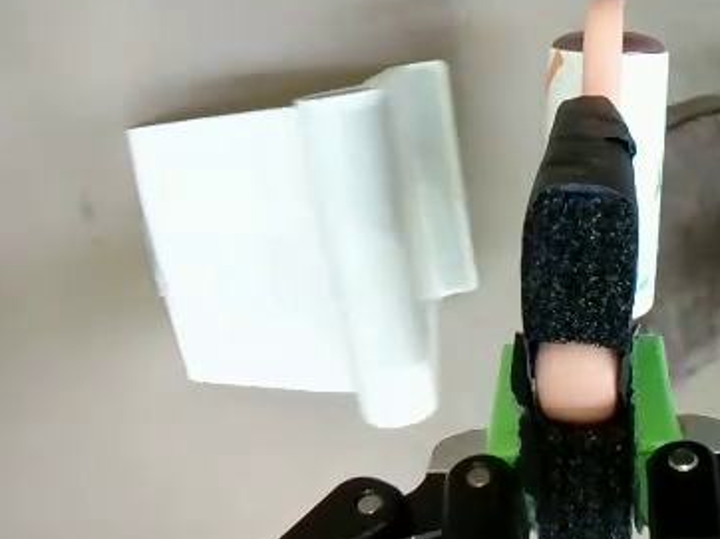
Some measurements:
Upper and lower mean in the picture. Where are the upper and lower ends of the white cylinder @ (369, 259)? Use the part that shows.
(334, 93) and (413, 423)
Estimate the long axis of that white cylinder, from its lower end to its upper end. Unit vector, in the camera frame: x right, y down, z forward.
x=-0.23, y=-0.92, z=-0.32
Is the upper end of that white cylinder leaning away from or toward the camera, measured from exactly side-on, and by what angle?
19° toward
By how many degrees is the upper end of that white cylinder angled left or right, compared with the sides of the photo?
13° left
